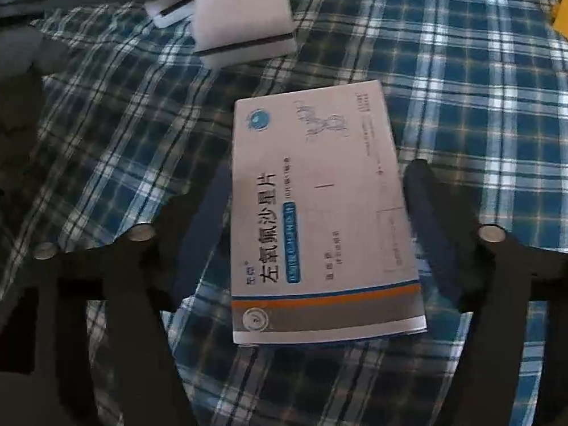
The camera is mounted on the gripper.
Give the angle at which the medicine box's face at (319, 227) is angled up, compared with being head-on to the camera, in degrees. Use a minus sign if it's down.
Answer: 18
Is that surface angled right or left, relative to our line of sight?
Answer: left
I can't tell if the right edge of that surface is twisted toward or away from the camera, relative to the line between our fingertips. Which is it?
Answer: toward
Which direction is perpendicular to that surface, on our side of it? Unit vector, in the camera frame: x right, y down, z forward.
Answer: (-0.22, -0.34, -0.91)
